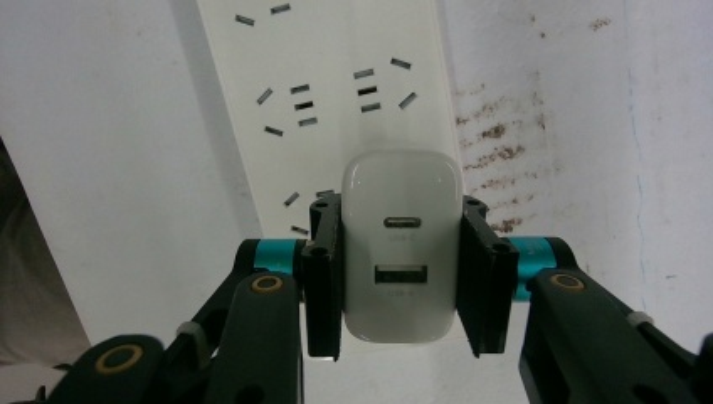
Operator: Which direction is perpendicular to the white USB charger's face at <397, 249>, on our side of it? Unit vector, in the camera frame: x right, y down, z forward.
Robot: [-0.04, 0.16, -0.99]
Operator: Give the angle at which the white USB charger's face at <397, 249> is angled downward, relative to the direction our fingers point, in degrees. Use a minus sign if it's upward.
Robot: -8
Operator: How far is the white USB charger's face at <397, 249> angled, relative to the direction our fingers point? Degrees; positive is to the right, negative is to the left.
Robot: -3
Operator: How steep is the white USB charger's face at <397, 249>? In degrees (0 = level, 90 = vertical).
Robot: 4 deg.
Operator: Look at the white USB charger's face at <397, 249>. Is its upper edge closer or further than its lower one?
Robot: Closer.
